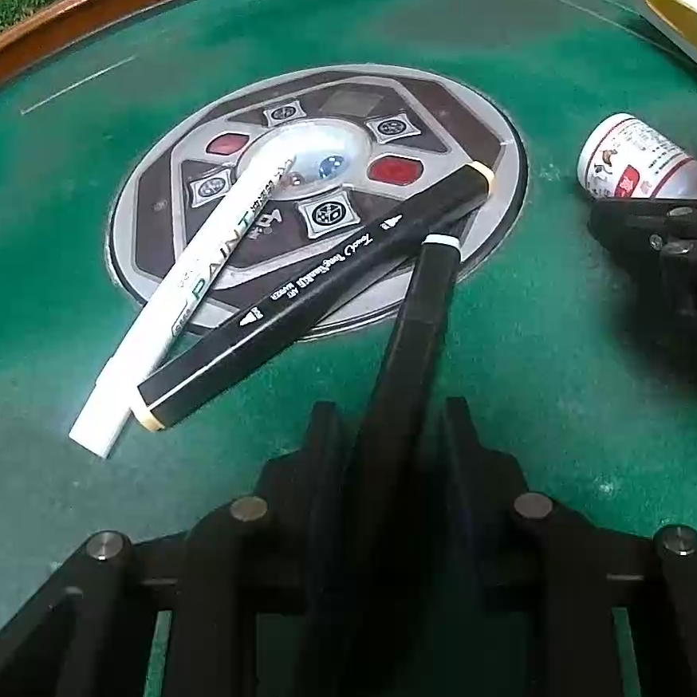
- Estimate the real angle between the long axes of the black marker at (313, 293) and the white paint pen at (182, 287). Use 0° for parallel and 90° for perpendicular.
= 30 deg
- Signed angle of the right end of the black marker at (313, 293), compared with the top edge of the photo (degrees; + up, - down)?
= 35
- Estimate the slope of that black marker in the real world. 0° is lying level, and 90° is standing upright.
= 1 deg
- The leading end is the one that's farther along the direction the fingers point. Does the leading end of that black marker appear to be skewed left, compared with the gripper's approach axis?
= no
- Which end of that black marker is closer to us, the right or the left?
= left
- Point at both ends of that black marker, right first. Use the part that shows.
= (491, 171) and (138, 419)
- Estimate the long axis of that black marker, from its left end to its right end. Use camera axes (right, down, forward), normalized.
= x=0.78, y=-0.59, z=0.22
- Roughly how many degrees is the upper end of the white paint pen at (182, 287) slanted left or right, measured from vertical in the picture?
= right by 34 deg
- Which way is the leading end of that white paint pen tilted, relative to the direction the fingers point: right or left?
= right
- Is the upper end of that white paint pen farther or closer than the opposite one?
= farther
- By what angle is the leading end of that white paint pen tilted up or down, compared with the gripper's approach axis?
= up by 38 deg
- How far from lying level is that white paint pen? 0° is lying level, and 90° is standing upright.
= 1 deg
